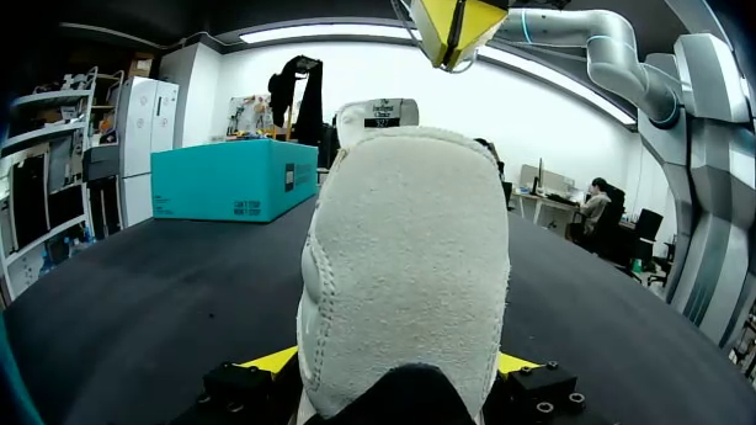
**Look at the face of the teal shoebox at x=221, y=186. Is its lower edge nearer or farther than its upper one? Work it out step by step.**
Normal (right, down, forward): [0.01, 0.22, -0.98]
Result: Farther.

